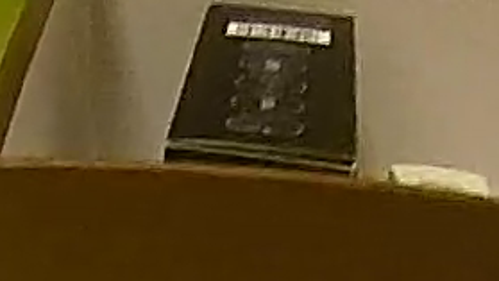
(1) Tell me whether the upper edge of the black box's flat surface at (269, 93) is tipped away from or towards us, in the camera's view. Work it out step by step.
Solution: Normal (right, down, forward): [0.08, -0.92, -0.39]
Result: away
